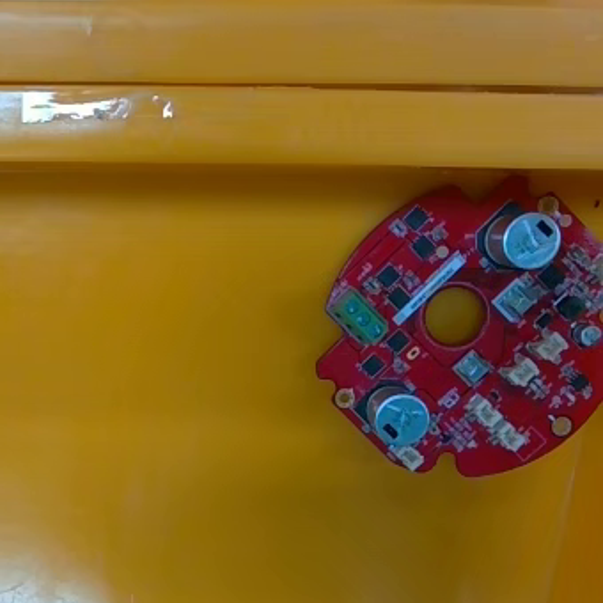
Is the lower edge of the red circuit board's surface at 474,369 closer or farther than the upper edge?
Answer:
farther
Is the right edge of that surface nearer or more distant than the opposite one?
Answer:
more distant
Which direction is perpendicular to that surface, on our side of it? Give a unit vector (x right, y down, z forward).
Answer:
[0.11, 0.08, -0.99]
